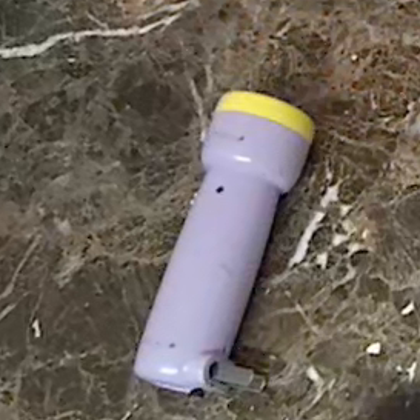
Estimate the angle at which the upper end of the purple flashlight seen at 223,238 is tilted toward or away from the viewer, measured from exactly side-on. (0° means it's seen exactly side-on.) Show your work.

Ends: upper 273,96; lower 170,391
Axis, lower to upper (right, down, forward): [0.32, -0.93, 0.16]
Result: Away by 8°

